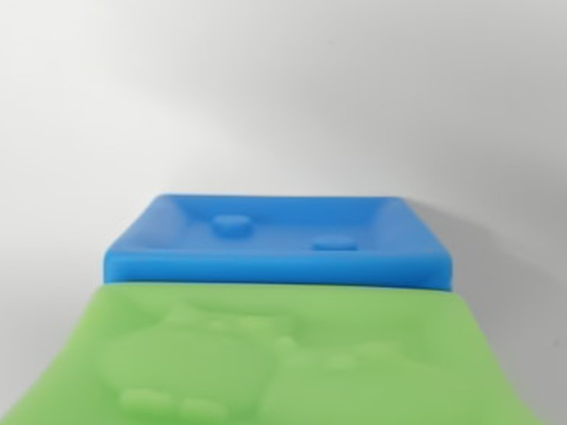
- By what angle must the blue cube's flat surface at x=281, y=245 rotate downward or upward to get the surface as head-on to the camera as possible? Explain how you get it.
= Normal (right, down, forward): (0.00, -0.98, -0.18)
Result: turn it 77 degrees downward
